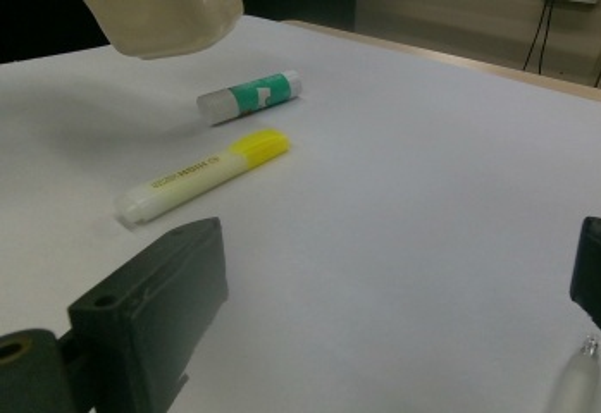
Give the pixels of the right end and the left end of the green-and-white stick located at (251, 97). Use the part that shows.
(300, 81) and (201, 114)
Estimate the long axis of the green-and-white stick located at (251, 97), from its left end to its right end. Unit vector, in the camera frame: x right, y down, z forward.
[0.78, -0.45, 0.43]
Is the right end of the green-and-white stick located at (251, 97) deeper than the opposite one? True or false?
True.
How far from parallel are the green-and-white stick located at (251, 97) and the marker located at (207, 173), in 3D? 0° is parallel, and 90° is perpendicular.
6°.
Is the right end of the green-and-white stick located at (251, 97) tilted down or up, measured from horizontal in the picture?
Up.
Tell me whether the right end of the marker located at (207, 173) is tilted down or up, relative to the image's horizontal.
Up.
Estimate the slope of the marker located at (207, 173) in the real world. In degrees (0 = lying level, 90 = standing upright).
1°.
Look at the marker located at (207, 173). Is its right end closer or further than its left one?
Further.
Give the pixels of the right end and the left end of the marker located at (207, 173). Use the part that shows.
(285, 134) and (118, 217)
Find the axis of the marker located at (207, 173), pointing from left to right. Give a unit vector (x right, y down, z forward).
[0.71, -0.48, 0.51]
